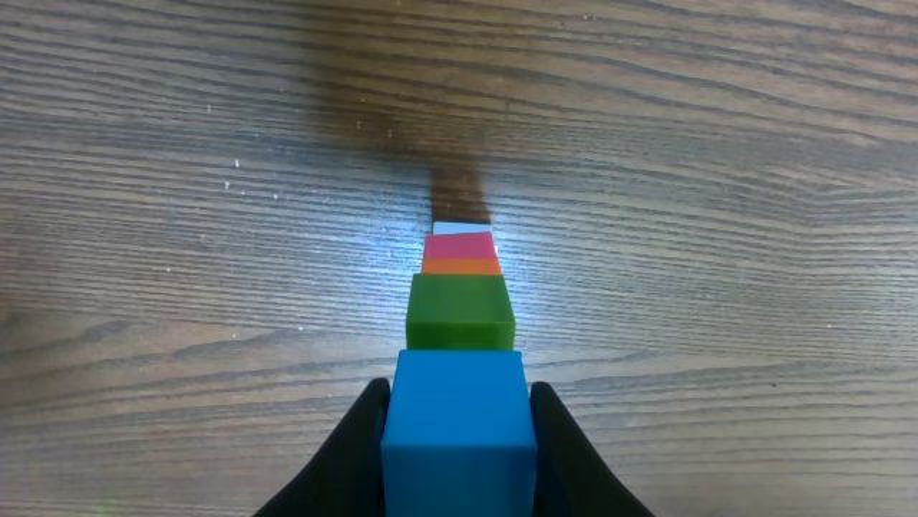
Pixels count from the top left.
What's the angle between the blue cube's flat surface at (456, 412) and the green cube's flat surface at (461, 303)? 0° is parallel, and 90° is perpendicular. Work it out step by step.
Normal (right, down, forward): (0.01, -0.88, -0.48)
Other normal: (0.02, -0.90, -0.43)
Result: 4 deg
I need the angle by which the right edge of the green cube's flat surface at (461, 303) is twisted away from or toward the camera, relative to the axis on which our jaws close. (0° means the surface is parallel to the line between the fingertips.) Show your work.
Normal (right, down, forward): (0.02, -0.90, -0.43)
Line between the fingertips: (1.00, 0.02, 0.00)
Result: 0 deg
